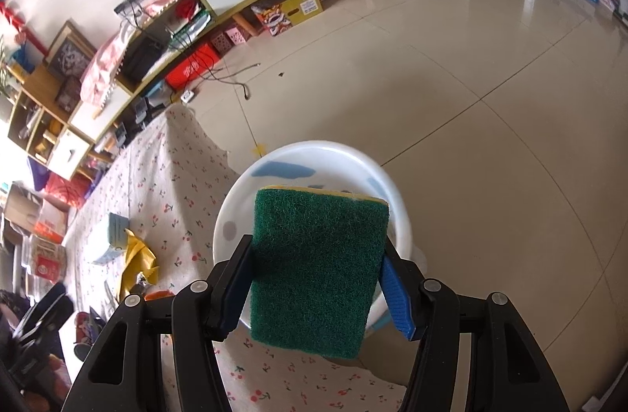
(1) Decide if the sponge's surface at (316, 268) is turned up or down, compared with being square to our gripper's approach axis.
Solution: Up.
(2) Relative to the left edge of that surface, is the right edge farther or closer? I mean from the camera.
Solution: Closer.
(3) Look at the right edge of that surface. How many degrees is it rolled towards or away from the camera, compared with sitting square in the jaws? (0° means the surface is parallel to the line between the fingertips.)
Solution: 9° towards.
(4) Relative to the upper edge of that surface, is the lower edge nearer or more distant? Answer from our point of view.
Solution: More distant.
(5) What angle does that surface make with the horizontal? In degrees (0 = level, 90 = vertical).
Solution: 27°.
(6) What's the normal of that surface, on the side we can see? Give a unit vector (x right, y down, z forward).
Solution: (-0.16, 0.12, -0.98)
